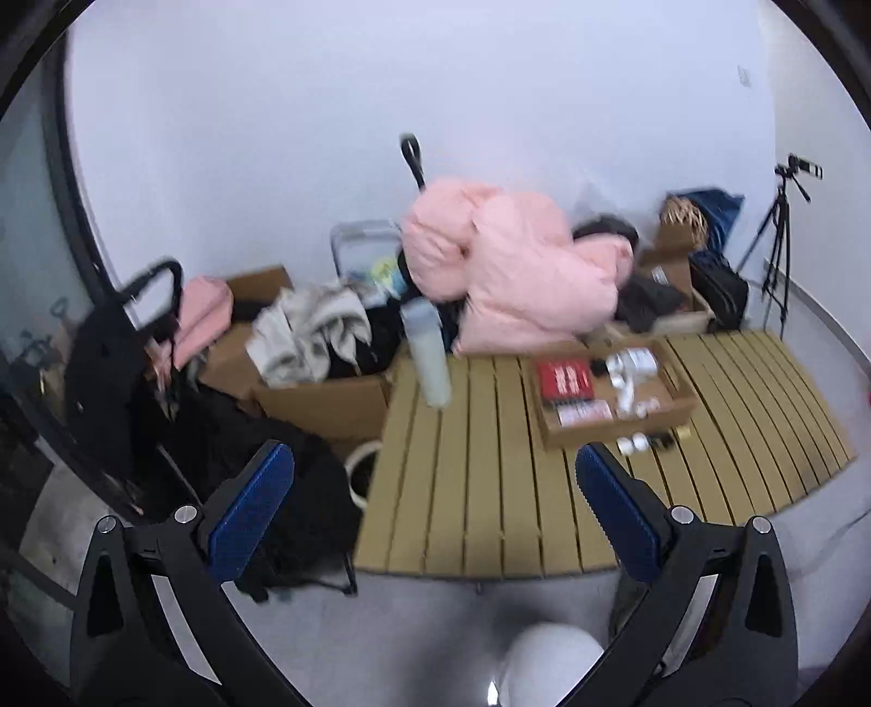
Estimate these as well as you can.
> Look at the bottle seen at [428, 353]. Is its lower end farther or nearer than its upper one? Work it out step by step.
Ends: lower [440, 408]; upper [416, 298]
Axis, upper to lower (right, down, forward): x=0.16, y=0.80, z=0.58
Result: Farther
